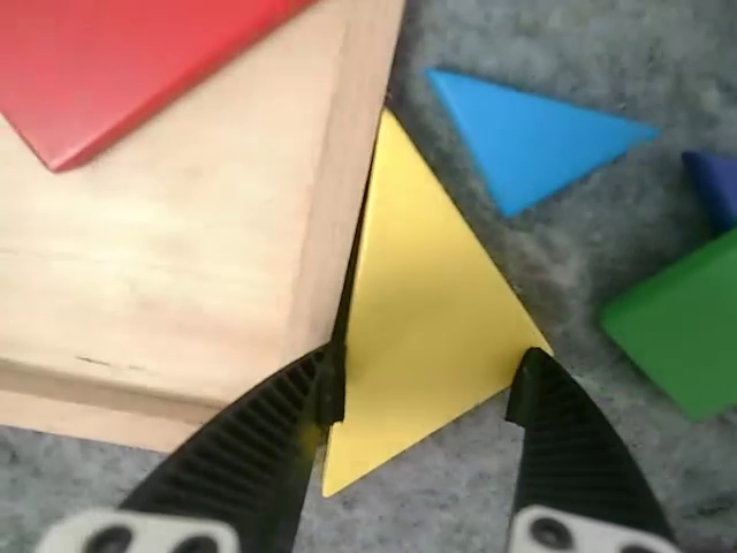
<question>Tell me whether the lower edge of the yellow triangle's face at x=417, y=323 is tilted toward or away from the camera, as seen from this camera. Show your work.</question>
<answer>Normal (right, down, forward): (0.02, 0.31, -0.95)
Result: away</answer>
